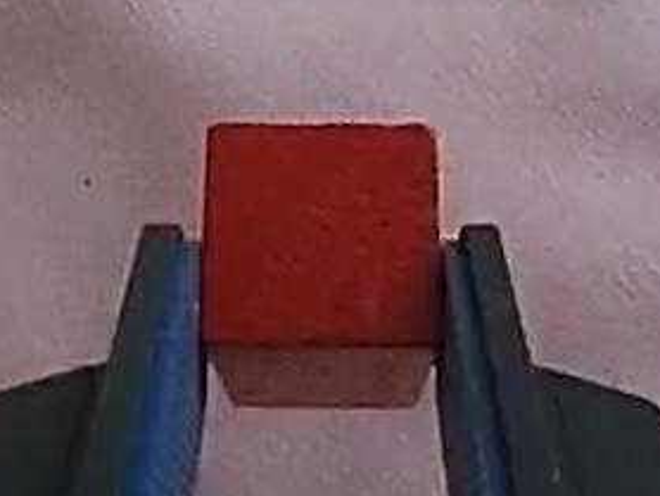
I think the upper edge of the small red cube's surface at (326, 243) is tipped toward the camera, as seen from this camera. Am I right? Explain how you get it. Normal (right, down, forward): x=-0.02, y=-0.33, z=-0.94
Result: no
